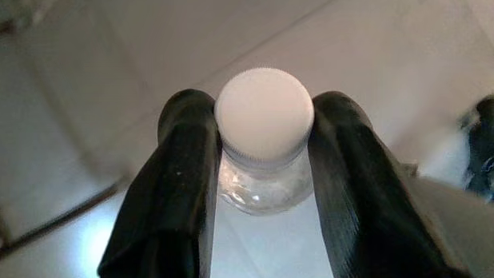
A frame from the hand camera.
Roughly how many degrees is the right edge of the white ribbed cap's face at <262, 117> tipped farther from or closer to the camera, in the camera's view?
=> 0 deg.
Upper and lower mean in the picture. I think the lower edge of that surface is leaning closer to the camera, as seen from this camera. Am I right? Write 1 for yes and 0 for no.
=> 1
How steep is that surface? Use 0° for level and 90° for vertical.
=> 32 deg.
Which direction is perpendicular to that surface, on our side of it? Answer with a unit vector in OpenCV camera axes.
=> [-0.04, -0.31, -0.95]
